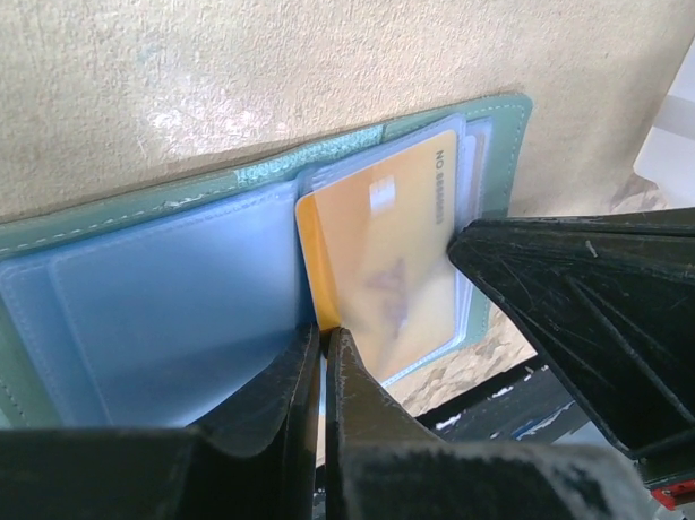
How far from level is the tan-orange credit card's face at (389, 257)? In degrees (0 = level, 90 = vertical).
3°
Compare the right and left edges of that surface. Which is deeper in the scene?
the right edge
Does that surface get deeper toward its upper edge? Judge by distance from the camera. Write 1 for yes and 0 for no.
0
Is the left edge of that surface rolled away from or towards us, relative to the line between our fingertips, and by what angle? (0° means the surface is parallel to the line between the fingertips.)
36° towards us
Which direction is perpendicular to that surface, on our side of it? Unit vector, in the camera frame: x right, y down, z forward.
[0.58, 0.45, -0.68]
